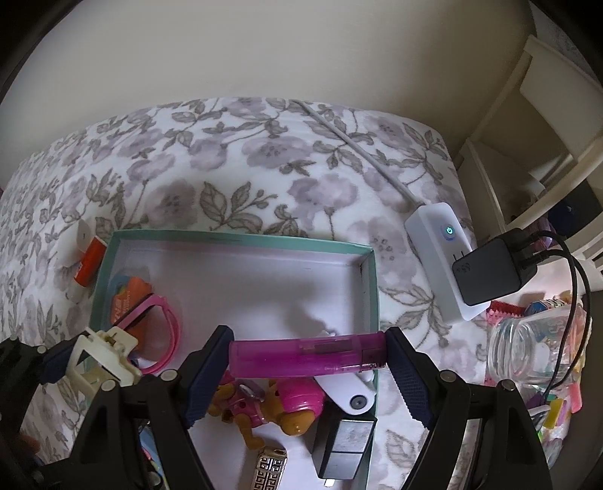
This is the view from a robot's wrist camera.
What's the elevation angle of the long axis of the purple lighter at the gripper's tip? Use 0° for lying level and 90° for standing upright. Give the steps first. Ends: right (387, 347); left (228, 361)
Axis, left to right (right, down, forward): (1.00, -0.05, 0.08)
Up: (0.08, -0.43, -0.90)
Result: 2°
